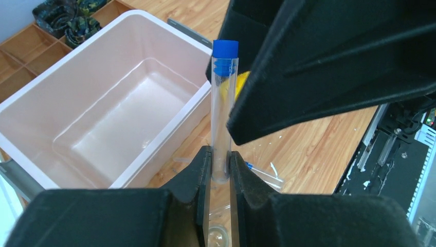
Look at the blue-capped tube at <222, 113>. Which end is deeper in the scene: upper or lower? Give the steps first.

Ends: upper <225, 40>; lower <219, 183>
Axis, lower to upper (right, down, forward): (0.04, -0.93, -0.35)
Result: The lower end.

